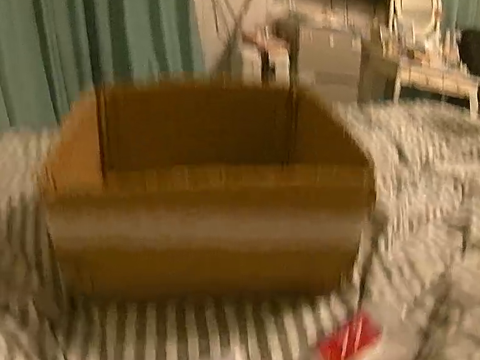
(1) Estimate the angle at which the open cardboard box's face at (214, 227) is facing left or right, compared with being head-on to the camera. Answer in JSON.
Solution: {"direction": "right", "degrees": 8}
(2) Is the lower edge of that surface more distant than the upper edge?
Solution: Yes
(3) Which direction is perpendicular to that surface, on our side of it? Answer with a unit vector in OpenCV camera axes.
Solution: x=0.17, y=0.50, z=-0.85
